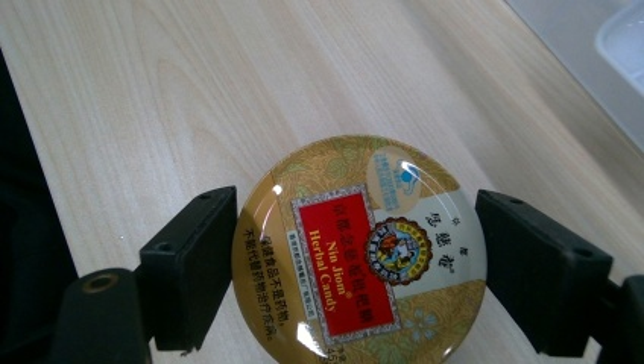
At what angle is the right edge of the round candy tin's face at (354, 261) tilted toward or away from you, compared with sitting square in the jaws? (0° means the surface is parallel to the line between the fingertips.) 2° toward
